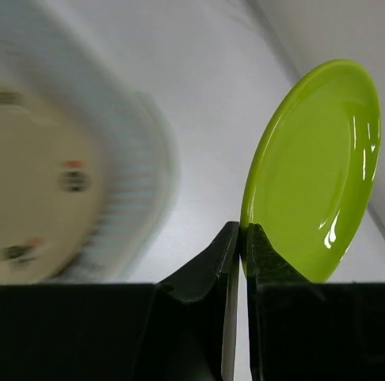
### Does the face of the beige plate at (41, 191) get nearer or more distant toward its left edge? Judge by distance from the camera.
Nearer.

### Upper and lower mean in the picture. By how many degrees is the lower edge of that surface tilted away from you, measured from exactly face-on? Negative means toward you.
-4

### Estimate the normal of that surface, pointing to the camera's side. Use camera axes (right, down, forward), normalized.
x=0.54, y=-0.07, z=-0.84

